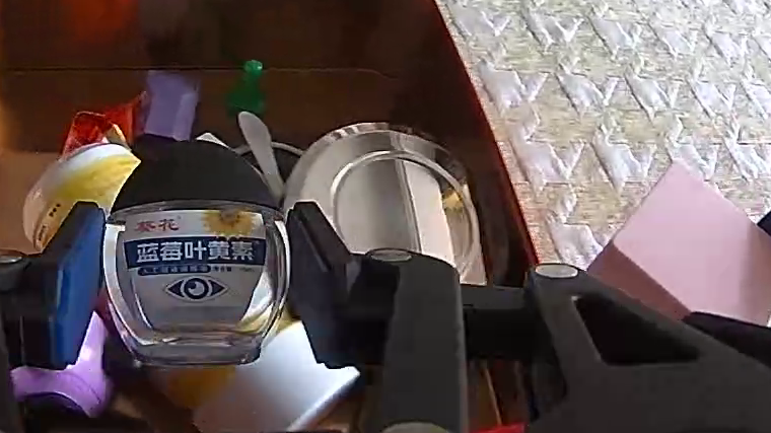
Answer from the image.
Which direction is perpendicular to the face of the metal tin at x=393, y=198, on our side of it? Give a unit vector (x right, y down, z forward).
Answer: x=0.36, y=-0.47, z=-0.80
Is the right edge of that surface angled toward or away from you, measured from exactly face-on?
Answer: Away from me
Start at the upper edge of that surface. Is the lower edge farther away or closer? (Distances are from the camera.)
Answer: Closer
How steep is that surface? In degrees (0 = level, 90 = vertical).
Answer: 8 degrees
